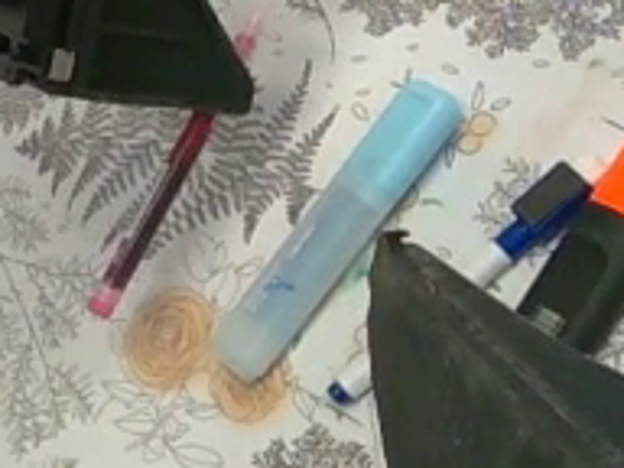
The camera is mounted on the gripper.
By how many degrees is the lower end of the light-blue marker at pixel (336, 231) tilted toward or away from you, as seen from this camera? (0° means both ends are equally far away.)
toward me by 1 degree

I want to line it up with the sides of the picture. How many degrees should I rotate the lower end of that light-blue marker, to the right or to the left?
turn it to the right by 37 degrees

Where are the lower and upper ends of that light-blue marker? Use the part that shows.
(231, 372) and (441, 88)

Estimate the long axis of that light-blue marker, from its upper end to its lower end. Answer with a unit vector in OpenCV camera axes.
(-0.59, 0.80, 0.00)

